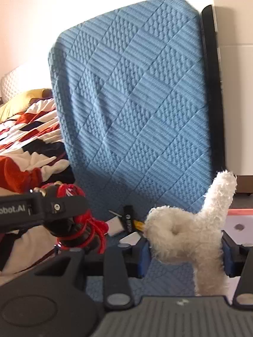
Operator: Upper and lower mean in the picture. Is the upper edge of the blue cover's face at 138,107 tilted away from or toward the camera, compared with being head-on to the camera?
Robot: toward
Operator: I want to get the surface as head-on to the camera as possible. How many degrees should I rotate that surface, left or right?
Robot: turn it 29° right
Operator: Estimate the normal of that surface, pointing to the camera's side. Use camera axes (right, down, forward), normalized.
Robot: (-0.50, 0.41, -0.76)
